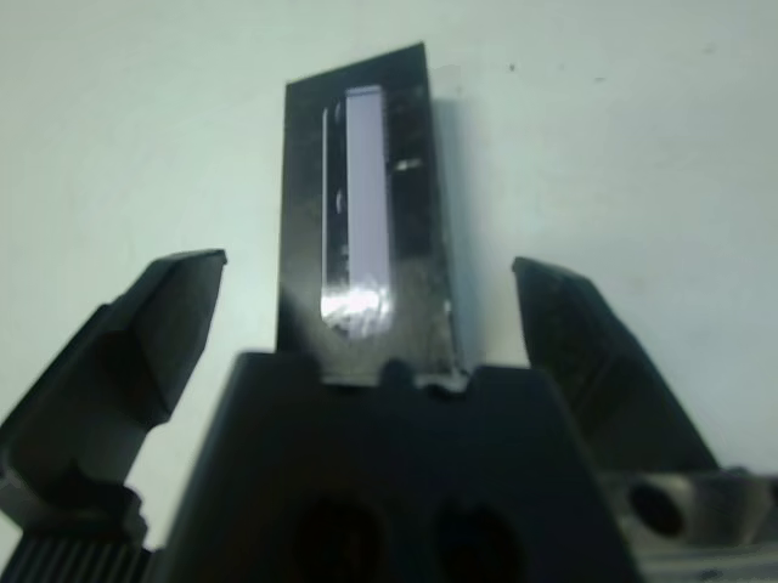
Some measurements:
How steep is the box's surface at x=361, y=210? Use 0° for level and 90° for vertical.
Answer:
2°.
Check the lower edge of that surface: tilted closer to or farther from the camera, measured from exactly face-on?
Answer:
Closer.
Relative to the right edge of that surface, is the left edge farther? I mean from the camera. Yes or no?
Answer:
Yes.
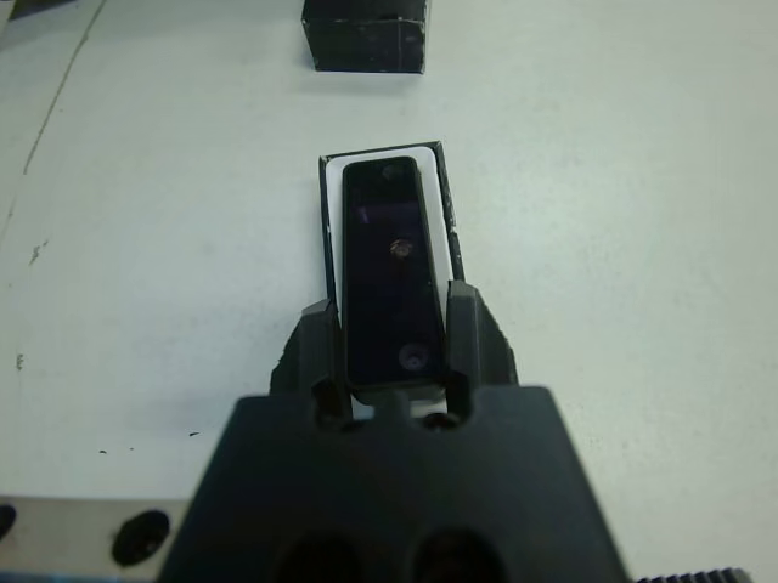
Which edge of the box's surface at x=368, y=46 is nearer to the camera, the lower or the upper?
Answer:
Upper.
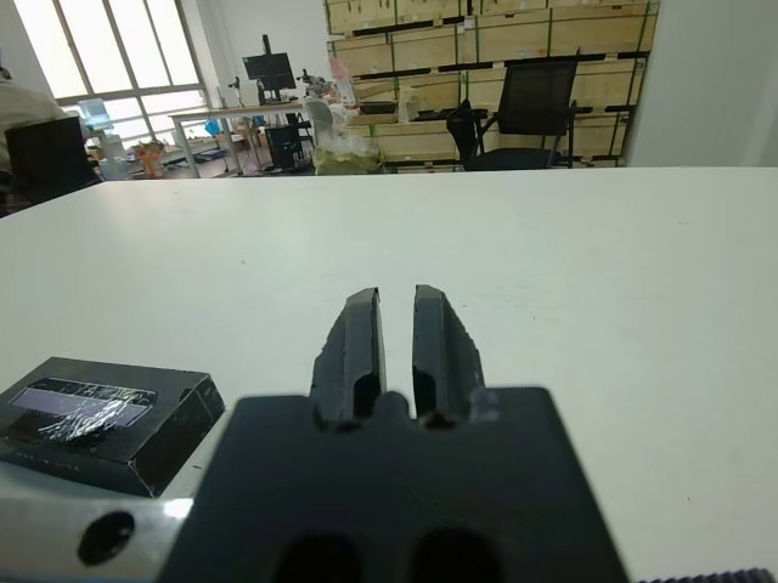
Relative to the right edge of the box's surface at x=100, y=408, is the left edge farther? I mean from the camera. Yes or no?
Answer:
Yes.
